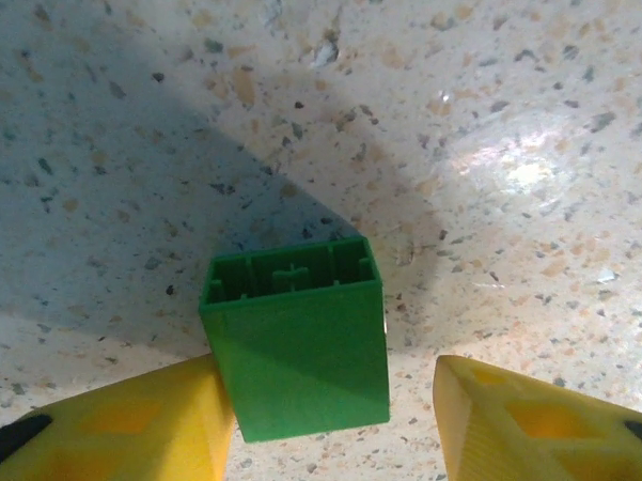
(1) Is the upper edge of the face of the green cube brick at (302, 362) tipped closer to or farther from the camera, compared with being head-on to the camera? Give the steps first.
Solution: Normal (right, down, forward): (0.08, 0.48, -0.87)
Result: closer
